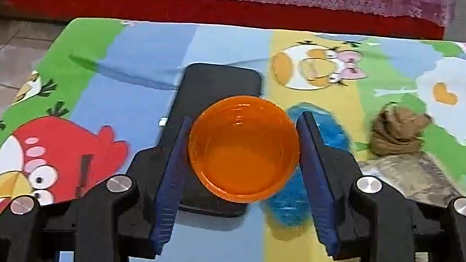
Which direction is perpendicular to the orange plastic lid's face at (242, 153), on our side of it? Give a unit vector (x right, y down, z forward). (-0.04, -0.12, -0.99)
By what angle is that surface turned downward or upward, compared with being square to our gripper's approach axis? Up by 38 deg
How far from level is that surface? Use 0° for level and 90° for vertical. 32 deg
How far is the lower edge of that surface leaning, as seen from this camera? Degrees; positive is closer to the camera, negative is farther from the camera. 3
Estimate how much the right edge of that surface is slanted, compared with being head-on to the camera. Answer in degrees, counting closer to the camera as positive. 1
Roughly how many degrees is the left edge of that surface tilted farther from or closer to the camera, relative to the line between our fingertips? Farther by 2 deg
